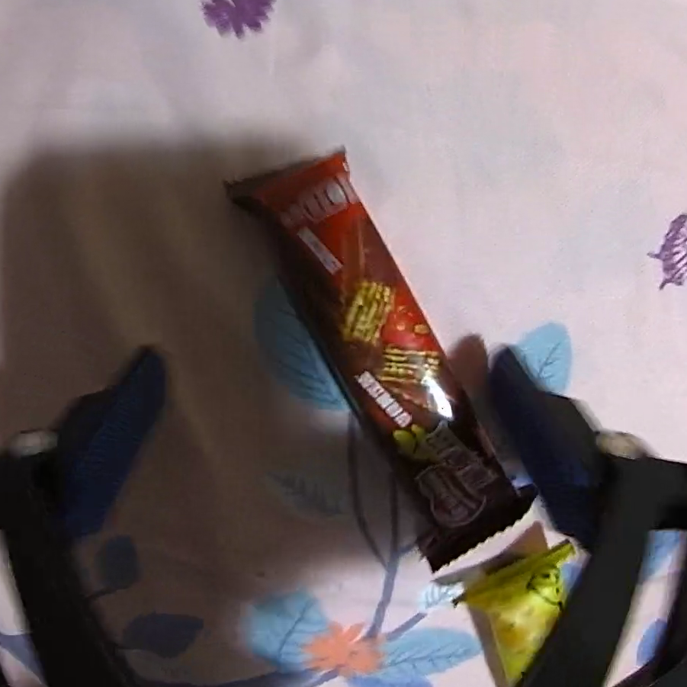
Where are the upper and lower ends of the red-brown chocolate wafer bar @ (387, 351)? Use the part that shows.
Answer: (284, 154) and (489, 544)
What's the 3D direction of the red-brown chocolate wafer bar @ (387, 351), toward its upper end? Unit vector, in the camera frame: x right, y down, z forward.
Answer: (-0.46, -0.89, -0.03)
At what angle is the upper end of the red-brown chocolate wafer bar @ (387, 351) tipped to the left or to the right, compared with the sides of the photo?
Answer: 28 deg left.
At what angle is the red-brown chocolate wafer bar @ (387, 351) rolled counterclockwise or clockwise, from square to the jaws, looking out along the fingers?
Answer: 31 deg CCW.
